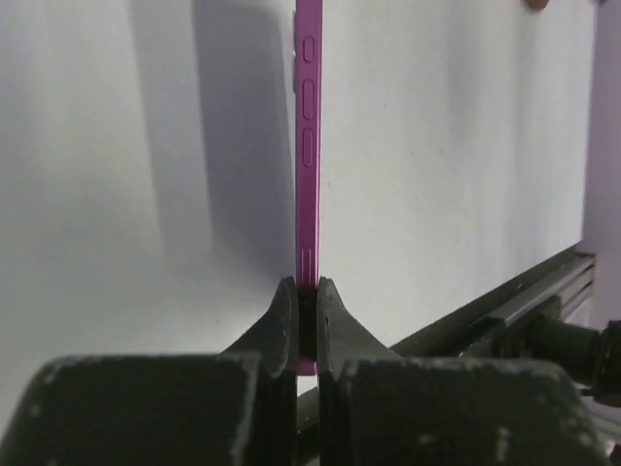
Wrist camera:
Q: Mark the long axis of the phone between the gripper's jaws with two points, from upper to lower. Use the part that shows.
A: column 309, row 0 and column 305, row 289
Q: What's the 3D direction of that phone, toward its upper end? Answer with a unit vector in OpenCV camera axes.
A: x=0.02, y=-0.98, z=-0.21
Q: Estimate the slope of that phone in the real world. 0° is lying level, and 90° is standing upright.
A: 6 degrees
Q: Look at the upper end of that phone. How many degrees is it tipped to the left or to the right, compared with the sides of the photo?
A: right by 1 degree
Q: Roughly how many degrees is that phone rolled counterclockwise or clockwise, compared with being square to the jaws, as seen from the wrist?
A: CW by 2 degrees
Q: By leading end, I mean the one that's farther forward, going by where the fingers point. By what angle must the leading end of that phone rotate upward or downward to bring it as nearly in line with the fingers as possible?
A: turn it down by 52 degrees
